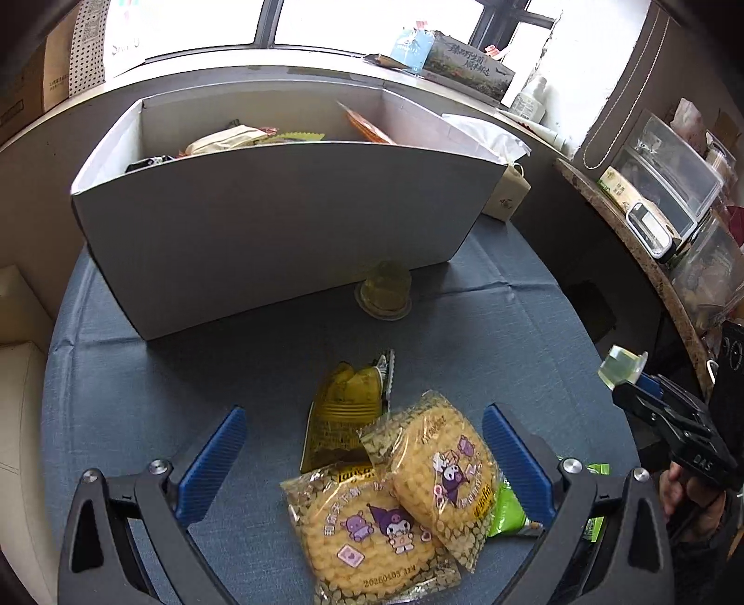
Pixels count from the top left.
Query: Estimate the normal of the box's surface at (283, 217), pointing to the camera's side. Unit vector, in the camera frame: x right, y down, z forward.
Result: [0.47, 0.76, -0.44]
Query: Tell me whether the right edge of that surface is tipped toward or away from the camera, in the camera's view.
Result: Away.
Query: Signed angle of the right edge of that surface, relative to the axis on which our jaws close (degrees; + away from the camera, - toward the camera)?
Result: 28
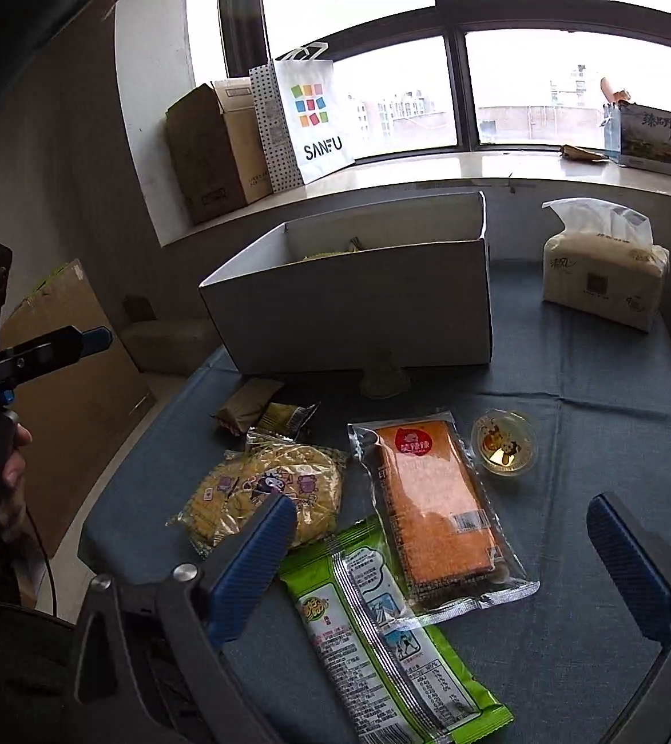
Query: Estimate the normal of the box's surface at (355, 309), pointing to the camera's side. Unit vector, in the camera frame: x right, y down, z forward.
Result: [-0.31, 0.64, -0.70]
